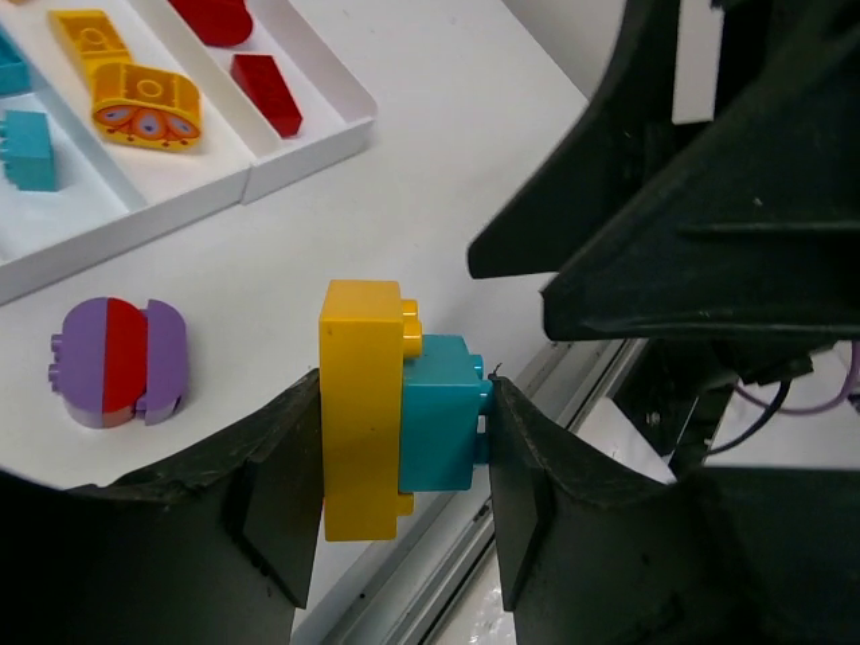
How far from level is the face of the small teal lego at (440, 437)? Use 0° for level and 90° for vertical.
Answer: 50 deg.
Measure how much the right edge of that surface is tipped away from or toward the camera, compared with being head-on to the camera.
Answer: 7 deg away.
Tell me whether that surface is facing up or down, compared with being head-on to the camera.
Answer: Down.
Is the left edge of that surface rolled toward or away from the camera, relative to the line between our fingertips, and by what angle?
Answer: 6 deg toward.
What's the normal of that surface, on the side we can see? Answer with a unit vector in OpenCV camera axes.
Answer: [0.09, 0.33, -0.94]
